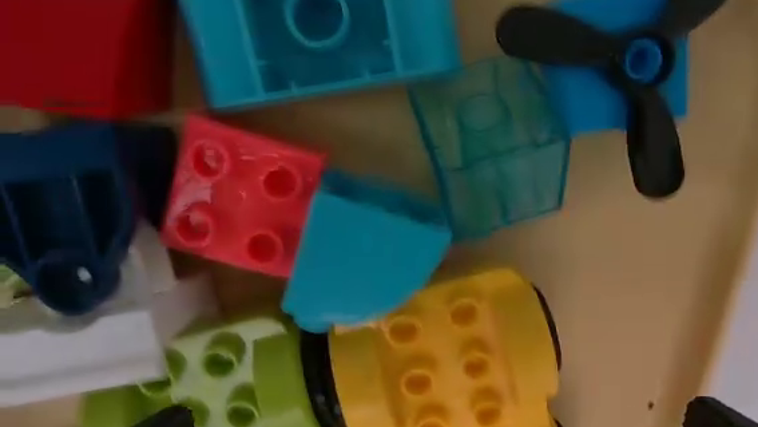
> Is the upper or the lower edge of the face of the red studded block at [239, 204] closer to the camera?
upper
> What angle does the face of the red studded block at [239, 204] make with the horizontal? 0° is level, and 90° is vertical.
4°
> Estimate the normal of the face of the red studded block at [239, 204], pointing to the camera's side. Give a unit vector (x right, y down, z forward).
x=-0.01, y=0.17, z=-0.99
